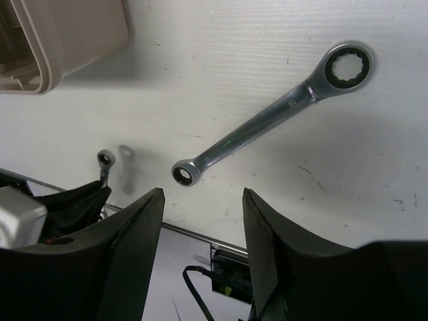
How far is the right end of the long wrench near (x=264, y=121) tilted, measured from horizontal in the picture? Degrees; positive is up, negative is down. 33
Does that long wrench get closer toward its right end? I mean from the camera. yes
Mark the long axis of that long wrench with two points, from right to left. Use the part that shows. (x=373, y=50) and (x=175, y=180)
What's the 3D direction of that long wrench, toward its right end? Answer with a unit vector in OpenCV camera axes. (0.66, -0.42, -0.63)
